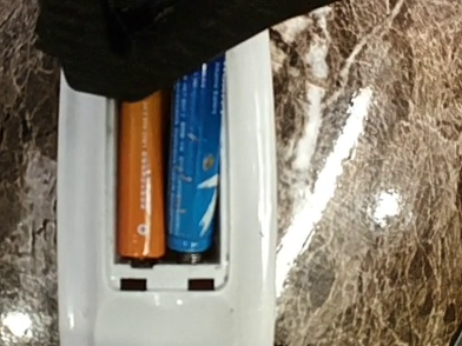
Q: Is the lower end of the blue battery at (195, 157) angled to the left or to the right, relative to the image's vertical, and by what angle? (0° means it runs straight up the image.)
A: left by 4°
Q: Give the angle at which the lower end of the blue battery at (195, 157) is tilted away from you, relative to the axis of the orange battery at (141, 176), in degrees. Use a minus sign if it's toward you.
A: 5
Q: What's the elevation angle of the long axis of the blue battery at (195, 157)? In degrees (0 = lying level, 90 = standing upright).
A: 4°
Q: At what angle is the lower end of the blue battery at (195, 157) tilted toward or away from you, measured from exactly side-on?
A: toward by 3°
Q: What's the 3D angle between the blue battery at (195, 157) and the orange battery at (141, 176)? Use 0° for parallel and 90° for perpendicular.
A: 6°
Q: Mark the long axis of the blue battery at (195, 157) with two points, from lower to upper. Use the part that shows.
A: (186, 260) and (201, 54)
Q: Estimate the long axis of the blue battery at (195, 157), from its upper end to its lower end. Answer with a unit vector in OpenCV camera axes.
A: [-0.07, 1.00, -0.02]
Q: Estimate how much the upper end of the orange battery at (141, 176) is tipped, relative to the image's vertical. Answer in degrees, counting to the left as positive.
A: -1
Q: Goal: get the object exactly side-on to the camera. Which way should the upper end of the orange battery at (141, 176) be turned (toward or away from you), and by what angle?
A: turn it toward me by 5°
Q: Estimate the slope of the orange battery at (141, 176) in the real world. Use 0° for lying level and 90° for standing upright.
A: 1°
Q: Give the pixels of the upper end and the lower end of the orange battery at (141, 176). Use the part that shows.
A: (142, 92) and (140, 259)
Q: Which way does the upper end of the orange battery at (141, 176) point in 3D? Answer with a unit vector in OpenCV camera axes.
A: [-0.01, -1.00, 0.09]
